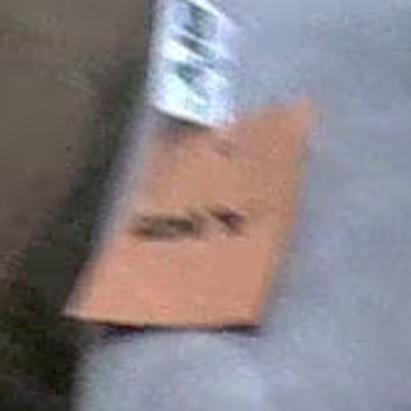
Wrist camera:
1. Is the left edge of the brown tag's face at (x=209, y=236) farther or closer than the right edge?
farther
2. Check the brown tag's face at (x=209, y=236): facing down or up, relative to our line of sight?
up
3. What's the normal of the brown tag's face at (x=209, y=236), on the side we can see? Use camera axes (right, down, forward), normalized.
(-0.30, -0.62, -0.72)
